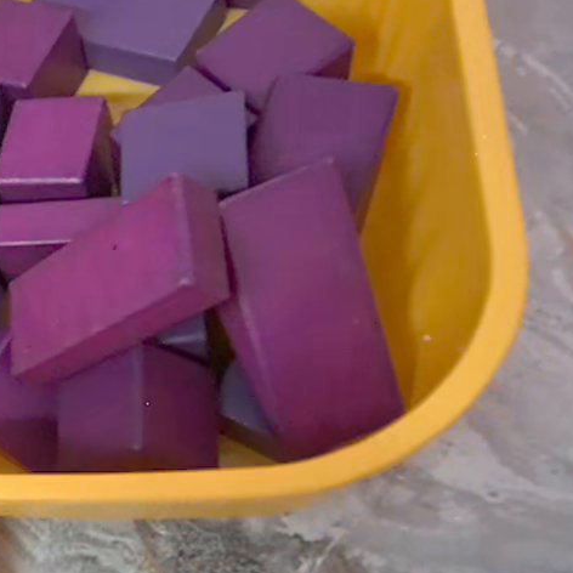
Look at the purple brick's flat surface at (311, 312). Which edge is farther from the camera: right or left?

The right edge

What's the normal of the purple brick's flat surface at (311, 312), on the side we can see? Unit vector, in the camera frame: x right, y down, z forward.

x=0.46, y=0.03, z=-0.89

